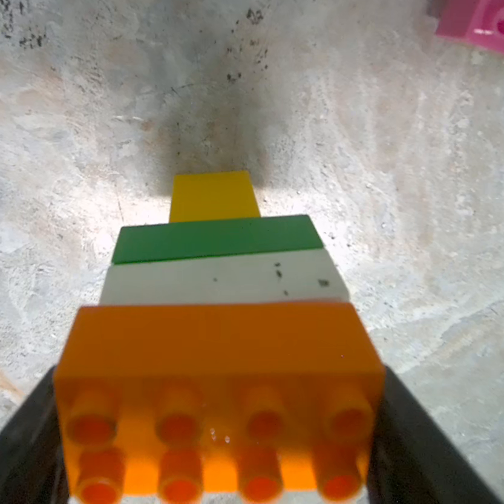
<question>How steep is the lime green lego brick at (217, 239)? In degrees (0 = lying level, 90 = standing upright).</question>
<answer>3°</answer>
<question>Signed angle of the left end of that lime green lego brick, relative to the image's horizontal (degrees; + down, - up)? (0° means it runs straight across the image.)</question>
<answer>5</answer>
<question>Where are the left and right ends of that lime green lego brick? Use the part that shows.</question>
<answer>(112, 248) and (321, 230)</answer>
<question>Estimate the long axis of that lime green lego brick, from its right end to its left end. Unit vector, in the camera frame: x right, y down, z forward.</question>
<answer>[-0.98, 0.09, -0.16]</answer>
